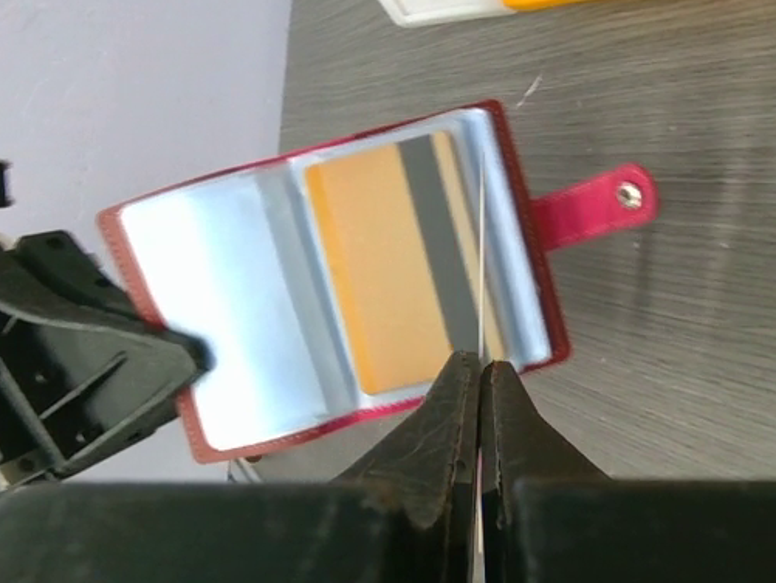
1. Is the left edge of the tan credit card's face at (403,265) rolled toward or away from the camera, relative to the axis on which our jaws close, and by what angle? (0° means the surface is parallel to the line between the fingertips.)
away by 4 degrees
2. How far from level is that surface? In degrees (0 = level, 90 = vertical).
51 degrees
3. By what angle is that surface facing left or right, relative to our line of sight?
left by 11 degrees
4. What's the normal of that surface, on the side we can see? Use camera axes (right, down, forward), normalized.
(-0.22, 0.04, -0.98)
